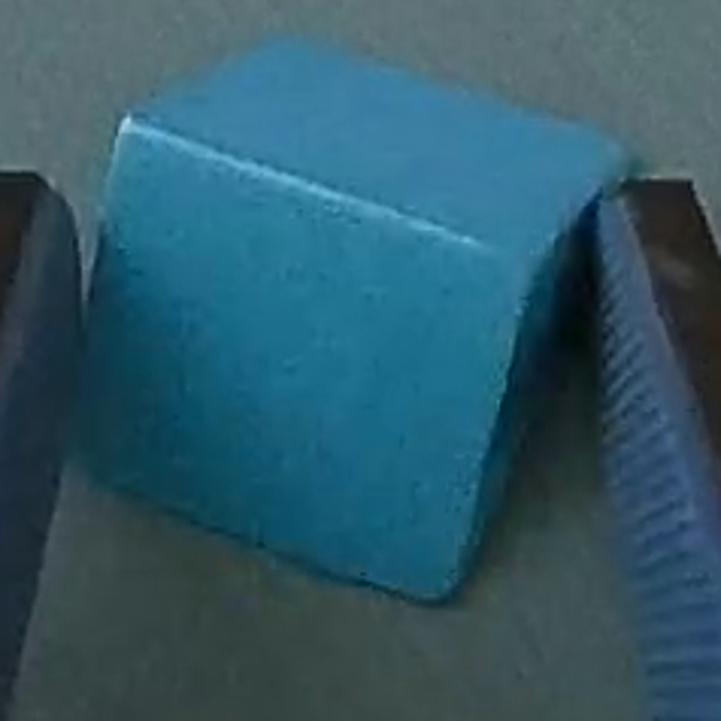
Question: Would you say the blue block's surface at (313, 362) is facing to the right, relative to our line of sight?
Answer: nope

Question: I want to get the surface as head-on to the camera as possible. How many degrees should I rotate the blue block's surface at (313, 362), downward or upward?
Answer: turn it 23° up

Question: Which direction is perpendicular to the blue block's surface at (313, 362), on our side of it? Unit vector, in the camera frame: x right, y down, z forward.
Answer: (-0.30, 0.36, -0.88)

